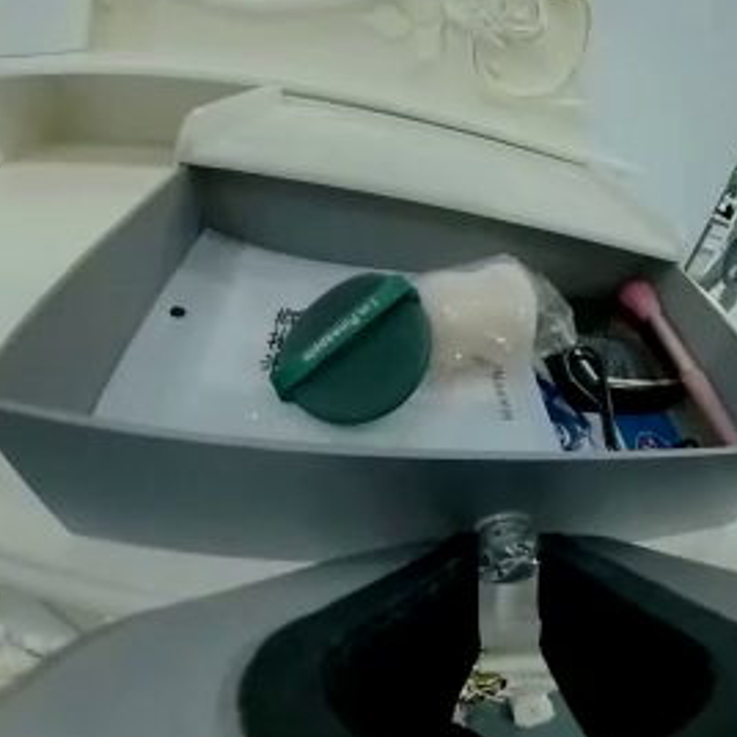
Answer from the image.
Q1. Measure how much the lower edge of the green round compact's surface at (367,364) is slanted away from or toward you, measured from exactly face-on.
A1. Toward me by 4 deg.

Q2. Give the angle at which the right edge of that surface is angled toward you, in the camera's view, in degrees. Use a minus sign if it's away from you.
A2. 3

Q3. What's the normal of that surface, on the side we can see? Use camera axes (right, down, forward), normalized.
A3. x=-0.04, y=-0.07, z=-1.00

